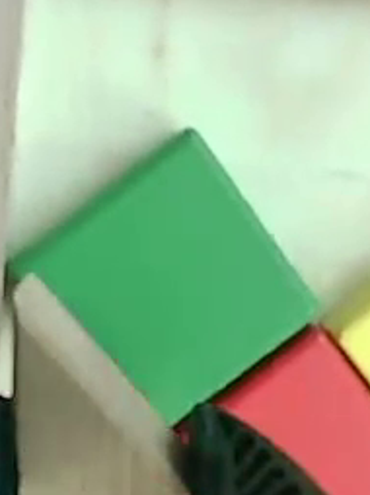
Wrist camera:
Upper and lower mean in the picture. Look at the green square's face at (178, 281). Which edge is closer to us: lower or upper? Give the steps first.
Normal (right, down, forward): [0.20, 0.14, -0.97]
Result: The upper edge.
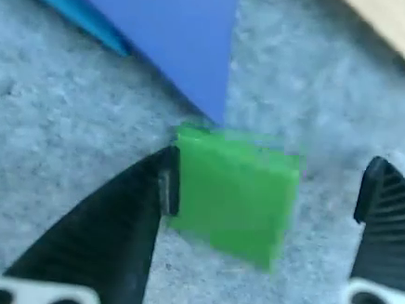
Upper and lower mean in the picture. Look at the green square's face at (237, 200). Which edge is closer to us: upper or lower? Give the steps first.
Normal (right, down, forward): [-0.18, 0.55, -0.82]
Result: The upper edge.
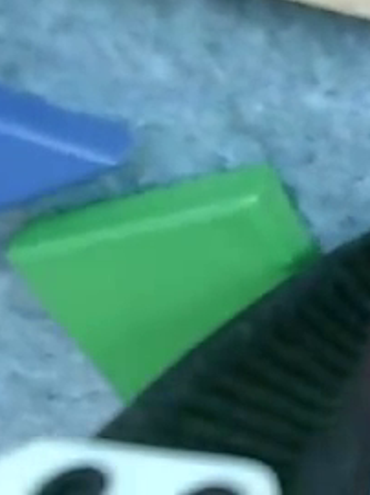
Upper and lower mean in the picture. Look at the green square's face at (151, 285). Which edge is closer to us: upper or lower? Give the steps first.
Normal (right, down, forward): [-0.25, 0.68, -0.69]
Result: The upper edge.
